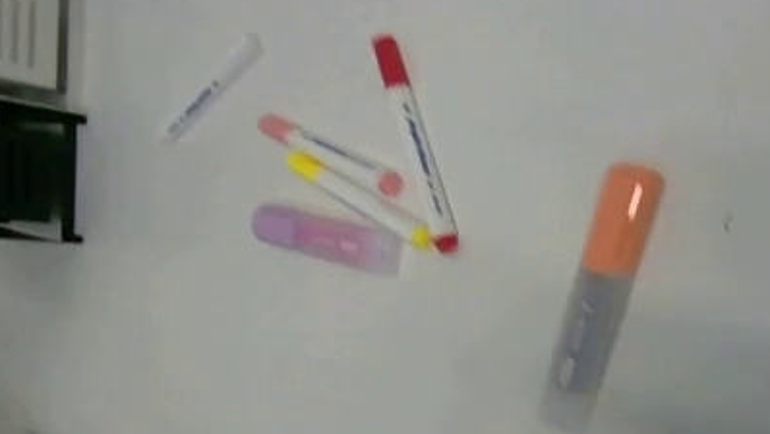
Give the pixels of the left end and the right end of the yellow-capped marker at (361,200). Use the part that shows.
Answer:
(288,157) and (432,241)
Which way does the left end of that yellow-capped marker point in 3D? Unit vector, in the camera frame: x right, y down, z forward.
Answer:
x=-0.67, y=-0.38, z=0.64
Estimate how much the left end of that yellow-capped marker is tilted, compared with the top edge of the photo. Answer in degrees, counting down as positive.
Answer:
-30
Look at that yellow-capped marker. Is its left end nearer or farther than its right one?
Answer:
farther
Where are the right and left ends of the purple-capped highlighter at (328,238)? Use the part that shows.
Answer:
(401,257) and (253,218)
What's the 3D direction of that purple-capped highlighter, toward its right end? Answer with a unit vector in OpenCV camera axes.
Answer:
x=0.75, y=0.17, z=-0.63
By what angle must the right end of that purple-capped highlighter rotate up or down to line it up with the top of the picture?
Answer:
turn it 15° up
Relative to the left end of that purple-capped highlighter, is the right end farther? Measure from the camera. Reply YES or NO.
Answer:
NO
